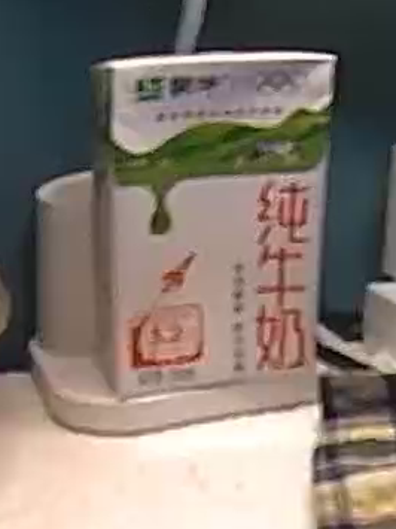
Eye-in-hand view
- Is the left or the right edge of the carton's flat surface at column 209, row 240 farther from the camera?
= the right edge
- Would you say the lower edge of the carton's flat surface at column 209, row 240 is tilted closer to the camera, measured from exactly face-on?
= no
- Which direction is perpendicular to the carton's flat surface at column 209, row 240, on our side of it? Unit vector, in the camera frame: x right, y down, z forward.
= x=0.21, y=0.20, z=-0.96
